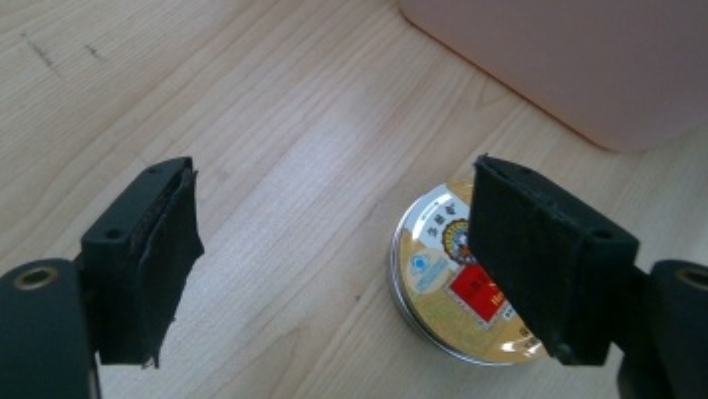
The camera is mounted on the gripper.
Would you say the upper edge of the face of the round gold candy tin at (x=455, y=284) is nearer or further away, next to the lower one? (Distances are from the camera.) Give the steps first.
Normal (right, down, forward): (0.17, -0.31, -0.94)
Result: further away
